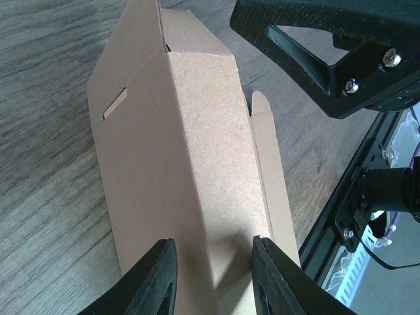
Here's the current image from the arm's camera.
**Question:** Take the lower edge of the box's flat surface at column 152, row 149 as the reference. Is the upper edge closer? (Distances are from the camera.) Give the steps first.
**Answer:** Normal (right, down, forward): x=-0.80, y=0.15, z=-0.58
Result: yes

